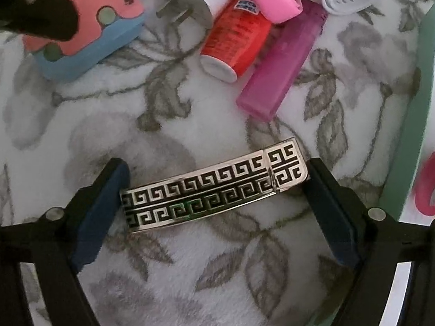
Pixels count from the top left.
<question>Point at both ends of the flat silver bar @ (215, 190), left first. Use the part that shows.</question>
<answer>(124, 216) and (304, 157)</answer>
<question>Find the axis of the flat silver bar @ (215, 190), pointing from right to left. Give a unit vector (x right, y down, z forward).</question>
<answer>x=-0.95, y=0.32, z=-0.02</answer>
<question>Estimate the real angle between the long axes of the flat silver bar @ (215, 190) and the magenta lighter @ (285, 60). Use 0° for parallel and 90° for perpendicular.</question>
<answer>35 deg</answer>
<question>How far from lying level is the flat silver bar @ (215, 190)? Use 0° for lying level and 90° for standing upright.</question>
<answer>0 deg</answer>
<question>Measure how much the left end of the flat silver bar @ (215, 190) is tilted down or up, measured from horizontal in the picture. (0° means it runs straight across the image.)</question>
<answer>down by 18 deg</answer>
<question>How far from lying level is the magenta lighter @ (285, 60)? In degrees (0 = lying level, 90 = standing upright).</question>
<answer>1 deg</answer>
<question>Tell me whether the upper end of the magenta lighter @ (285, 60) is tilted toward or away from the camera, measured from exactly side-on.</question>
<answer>away</answer>
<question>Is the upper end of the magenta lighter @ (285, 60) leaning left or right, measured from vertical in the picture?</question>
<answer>right</answer>
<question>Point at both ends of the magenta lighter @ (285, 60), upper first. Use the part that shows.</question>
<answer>(320, 5) and (248, 114)</answer>
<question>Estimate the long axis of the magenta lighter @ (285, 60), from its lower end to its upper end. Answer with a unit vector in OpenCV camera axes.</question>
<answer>x=0.59, y=-0.81, z=0.07</answer>
